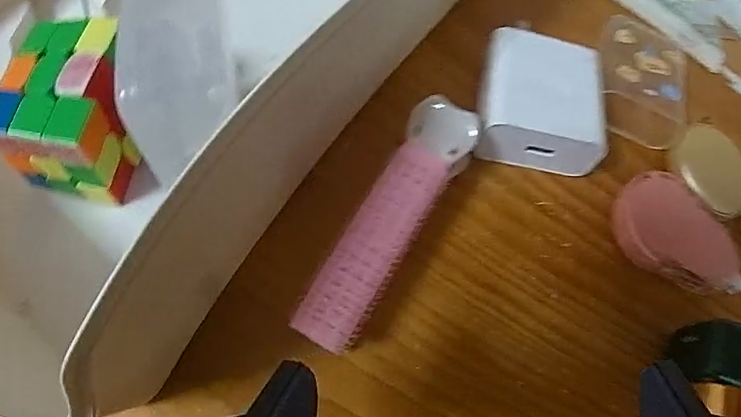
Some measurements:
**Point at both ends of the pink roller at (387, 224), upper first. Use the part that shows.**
(463, 107) and (314, 343)

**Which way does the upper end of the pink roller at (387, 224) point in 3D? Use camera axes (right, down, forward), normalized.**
[0.52, -0.80, 0.29]

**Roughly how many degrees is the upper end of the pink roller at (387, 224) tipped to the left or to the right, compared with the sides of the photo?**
32° right

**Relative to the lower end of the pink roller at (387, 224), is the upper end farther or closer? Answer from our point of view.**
farther

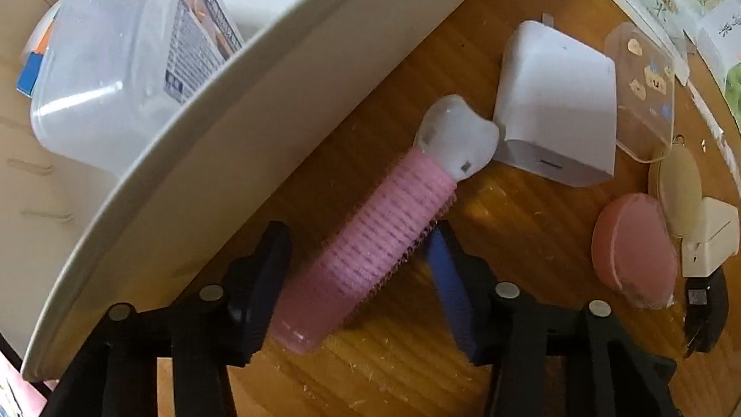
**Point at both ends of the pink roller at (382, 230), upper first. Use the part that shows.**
(479, 112) and (278, 341)

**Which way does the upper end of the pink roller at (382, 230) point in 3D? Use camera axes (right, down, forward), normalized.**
[0.66, -0.75, 0.01]

